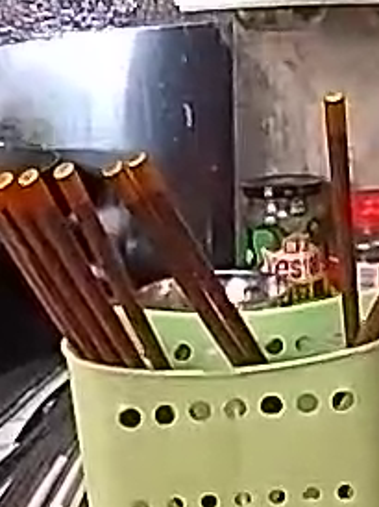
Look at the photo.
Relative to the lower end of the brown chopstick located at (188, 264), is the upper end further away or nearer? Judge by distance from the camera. nearer
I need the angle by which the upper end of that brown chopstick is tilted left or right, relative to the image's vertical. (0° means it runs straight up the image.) left by 31 degrees
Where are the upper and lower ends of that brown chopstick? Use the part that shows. (125, 160) and (252, 369)
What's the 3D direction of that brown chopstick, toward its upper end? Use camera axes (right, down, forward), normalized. x=-0.42, y=-0.70, z=-0.58
